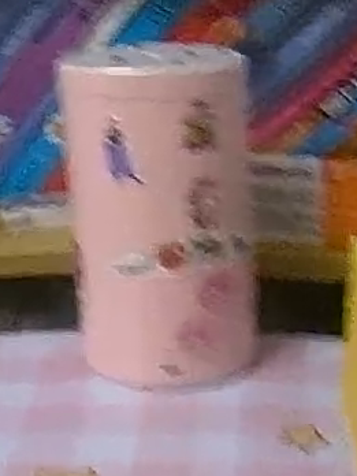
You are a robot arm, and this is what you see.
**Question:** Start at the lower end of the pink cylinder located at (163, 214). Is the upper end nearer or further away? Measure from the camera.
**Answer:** Nearer.

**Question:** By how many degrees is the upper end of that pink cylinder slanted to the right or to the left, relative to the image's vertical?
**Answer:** 4 degrees left.

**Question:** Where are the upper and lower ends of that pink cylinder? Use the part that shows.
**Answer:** (148, 43) and (174, 388)

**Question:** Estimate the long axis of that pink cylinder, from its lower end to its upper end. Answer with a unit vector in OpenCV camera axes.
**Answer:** (-0.04, -0.94, -0.33)

